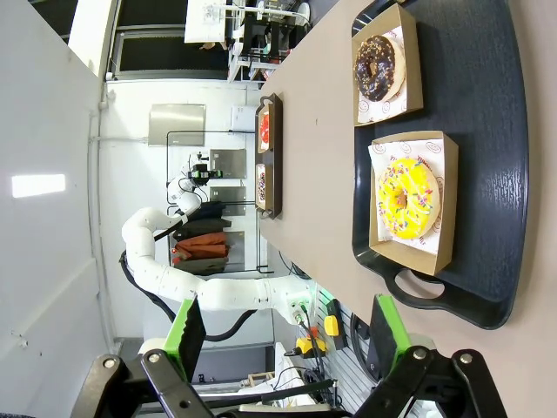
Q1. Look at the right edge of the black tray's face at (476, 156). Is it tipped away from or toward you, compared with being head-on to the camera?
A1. toward me

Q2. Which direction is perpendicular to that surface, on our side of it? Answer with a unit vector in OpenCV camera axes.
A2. (-0.96, 0.02, -0.29)

